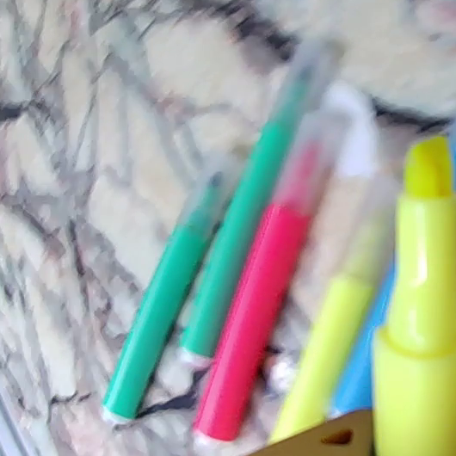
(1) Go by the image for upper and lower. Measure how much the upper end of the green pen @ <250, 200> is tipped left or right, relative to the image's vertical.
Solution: 23° right
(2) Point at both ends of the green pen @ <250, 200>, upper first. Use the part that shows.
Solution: <322, 37> and <187, 361>
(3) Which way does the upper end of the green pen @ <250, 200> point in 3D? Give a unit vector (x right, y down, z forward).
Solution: (0.40, -0.92, -0.02)
